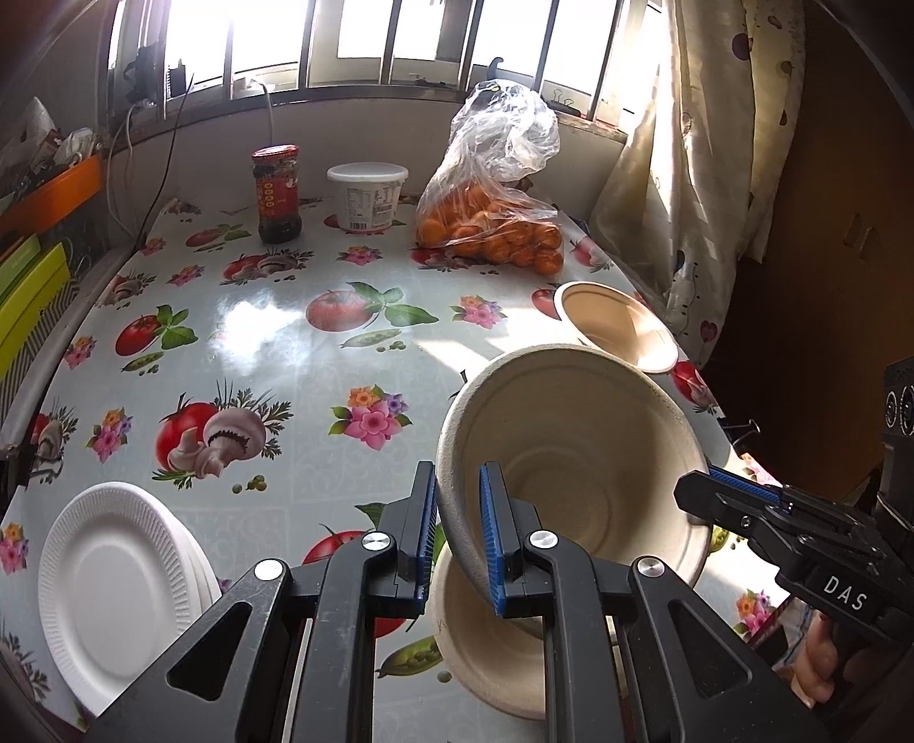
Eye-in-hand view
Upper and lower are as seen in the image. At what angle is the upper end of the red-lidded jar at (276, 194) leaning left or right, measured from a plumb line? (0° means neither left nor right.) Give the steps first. Ends: upper (274, 146); lower (280, 242)
Axis, lower to upper (right, down, forward): x=0.15, y=-0.70, z=-0.70
Up: x=0.14, y=-0.70, z=-0.70
Result: 1° right
